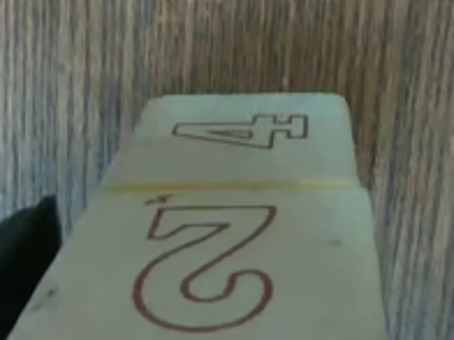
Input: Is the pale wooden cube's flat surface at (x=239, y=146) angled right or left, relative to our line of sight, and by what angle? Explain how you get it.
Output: Normal (right, down, forward): [-0.03, -0.91, -0.41]
Result: Left by 4 degrees.
